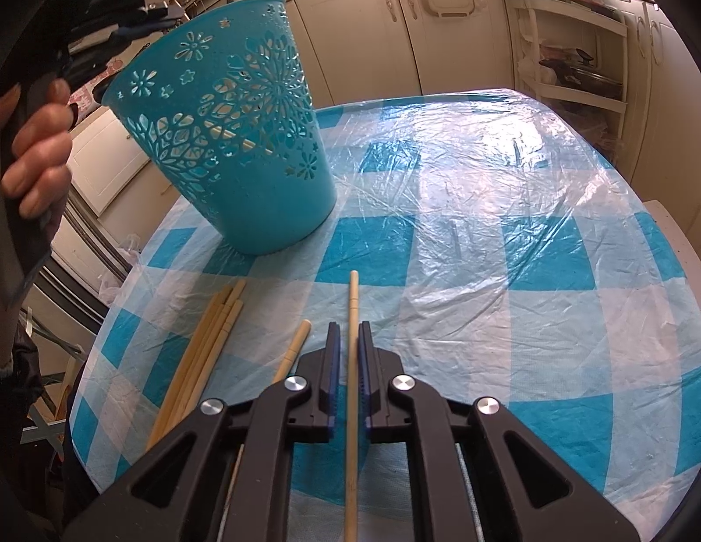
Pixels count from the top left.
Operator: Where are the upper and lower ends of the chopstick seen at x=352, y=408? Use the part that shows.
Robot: x=353, y=270 and x=350, y=541
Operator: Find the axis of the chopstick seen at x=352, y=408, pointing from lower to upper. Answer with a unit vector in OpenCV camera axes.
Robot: x=0.01, y=-0.79, z=0.61
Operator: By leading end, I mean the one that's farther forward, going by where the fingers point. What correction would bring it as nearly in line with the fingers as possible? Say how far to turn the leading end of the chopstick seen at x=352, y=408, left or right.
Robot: Turn it 1 degree left.
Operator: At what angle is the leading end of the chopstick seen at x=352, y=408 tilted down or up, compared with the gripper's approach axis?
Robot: 36 degrees up.
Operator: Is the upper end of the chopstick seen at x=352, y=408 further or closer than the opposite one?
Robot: Further.
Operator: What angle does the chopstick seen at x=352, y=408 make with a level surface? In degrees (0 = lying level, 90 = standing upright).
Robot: 0 degrees.
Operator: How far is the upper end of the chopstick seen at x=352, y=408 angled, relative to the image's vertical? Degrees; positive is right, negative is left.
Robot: 1
